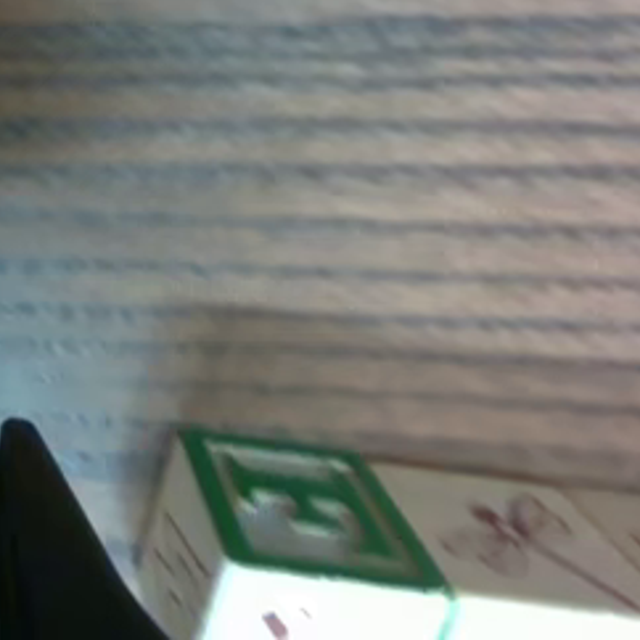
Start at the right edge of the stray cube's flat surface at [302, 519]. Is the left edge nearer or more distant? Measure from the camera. Nearer.
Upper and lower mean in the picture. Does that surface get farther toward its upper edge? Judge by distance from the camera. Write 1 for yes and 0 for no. 1
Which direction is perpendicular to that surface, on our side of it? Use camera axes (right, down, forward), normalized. x=0.28, y=-0.88, z=-0.38
